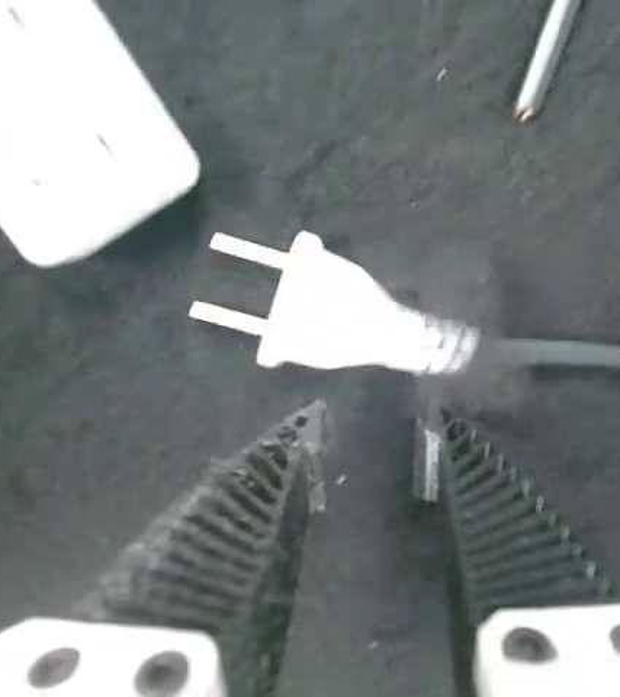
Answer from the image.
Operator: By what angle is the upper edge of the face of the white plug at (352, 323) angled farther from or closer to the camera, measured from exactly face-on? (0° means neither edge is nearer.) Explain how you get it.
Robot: Normal (right, down, forward): x=0.02, y=0.25, z=-0.97
Result: closer by 12 degrees
